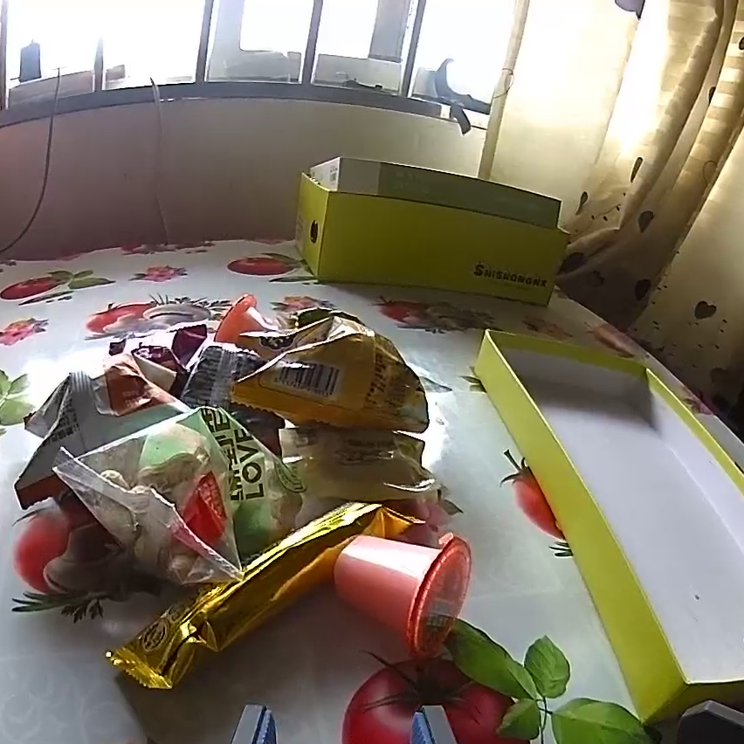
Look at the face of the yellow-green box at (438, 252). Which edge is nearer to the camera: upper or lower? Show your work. Normal (right, down, forward): x=0.26, y=0.50, z=-0.83
Result: Upper
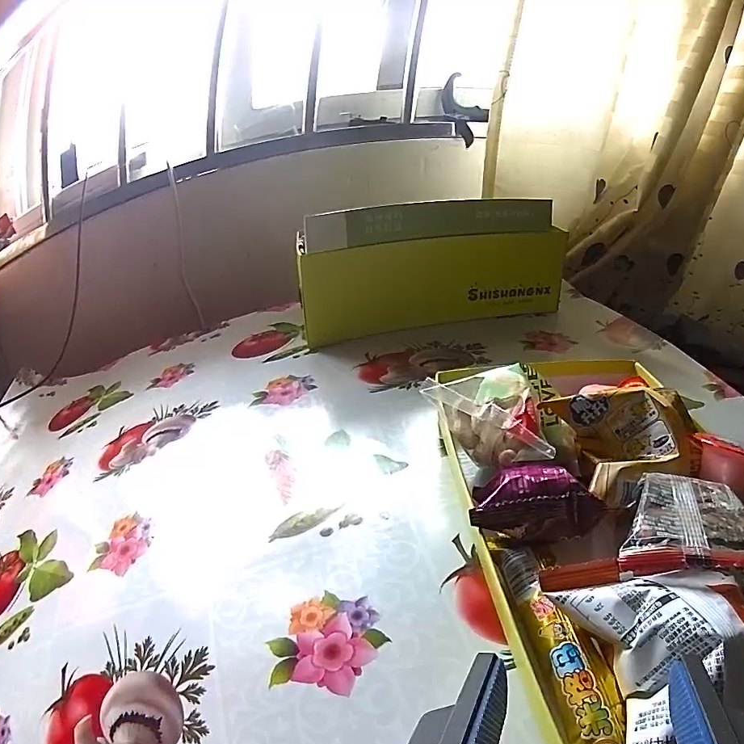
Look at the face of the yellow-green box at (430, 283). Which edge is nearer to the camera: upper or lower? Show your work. Normal (right, down, forward): x=0.18, y=0.44, z=-0.88
Result: Upper
